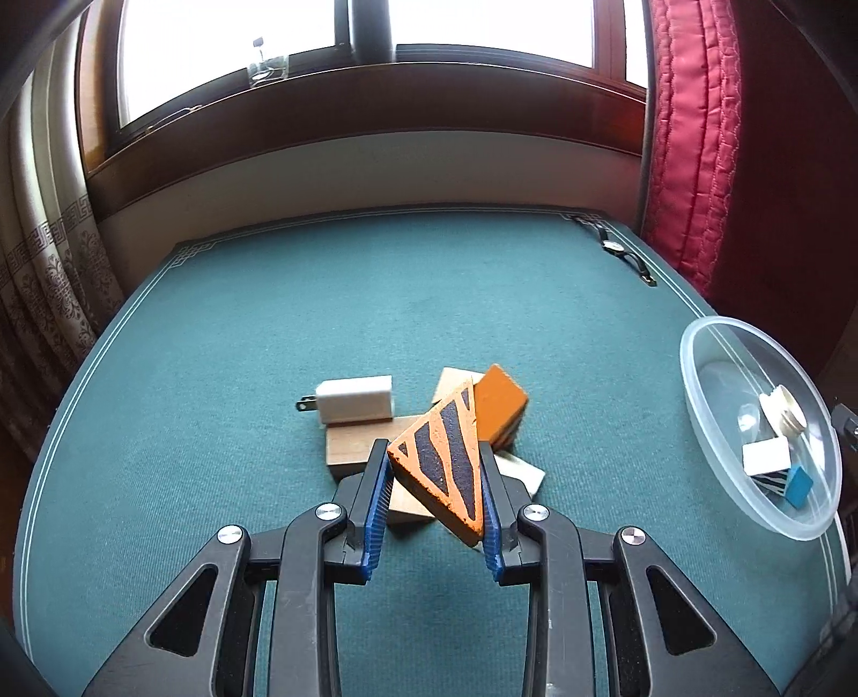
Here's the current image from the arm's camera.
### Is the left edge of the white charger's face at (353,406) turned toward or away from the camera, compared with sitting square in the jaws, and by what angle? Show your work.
Normal (right, down, forward): [0.11, 0.14, -0.98]
Line between the fingertips: [1.00, 0.01, 0.01]
Result: toward the camera by 6°

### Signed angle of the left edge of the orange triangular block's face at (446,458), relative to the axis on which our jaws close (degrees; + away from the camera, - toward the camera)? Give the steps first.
Normal (right, down, forward): [0.06, -0.72, -0.69]
Line between the fingertips: [1.00, 0.01, 0.01]
Result: -3

